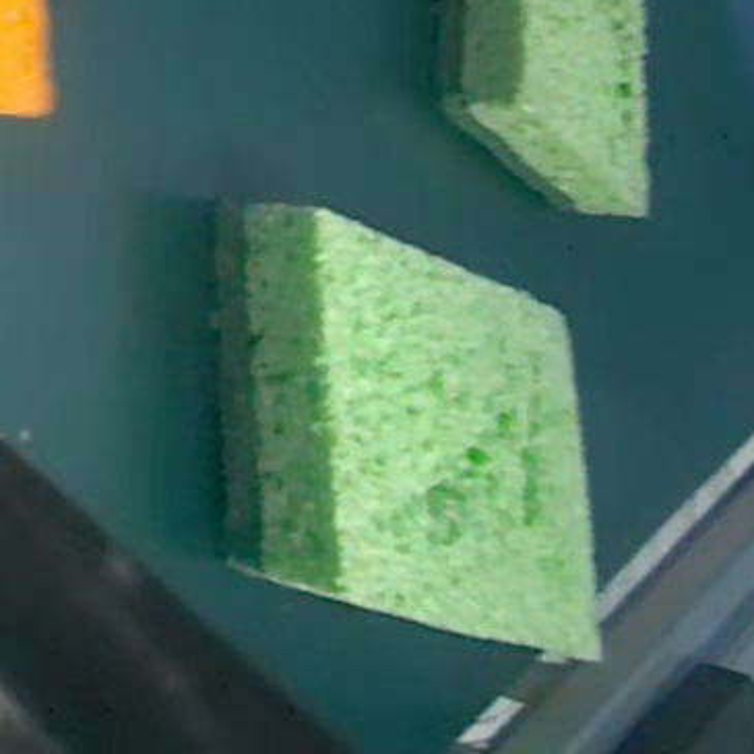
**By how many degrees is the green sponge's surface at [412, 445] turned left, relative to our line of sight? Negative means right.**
-68

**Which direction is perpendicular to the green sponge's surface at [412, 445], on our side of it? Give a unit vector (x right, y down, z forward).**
(0.92, 0.03, -0.39)

